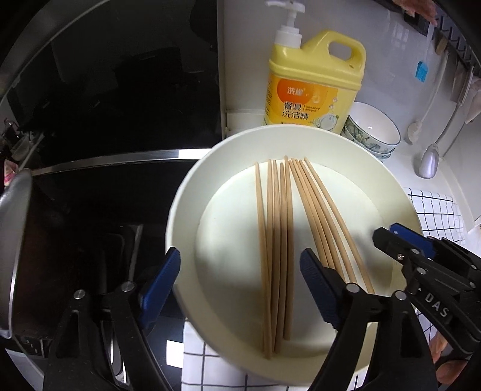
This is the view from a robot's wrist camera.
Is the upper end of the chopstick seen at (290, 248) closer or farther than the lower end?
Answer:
farther
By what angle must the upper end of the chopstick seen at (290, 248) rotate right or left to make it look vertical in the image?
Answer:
0 deg
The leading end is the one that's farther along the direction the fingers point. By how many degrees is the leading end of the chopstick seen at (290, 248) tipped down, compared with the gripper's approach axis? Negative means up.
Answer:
-43
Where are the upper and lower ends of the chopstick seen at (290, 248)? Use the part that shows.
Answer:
(286, 155) and (286, 340)
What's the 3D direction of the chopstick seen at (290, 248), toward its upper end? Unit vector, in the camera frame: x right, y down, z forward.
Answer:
(0.10, -0.83, 0.55)
